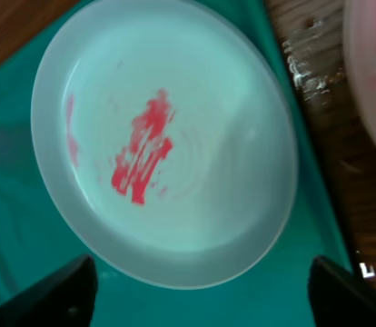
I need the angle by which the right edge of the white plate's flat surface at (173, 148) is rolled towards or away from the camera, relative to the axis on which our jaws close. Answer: 22 deg towards.
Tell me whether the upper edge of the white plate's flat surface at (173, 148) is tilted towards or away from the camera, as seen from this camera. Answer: Towards.
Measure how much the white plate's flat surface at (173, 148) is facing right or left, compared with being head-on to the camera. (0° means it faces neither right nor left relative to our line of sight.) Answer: 28 deg left.
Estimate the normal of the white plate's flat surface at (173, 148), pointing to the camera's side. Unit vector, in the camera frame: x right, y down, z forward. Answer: (-0.41, 0.29, -0.86)
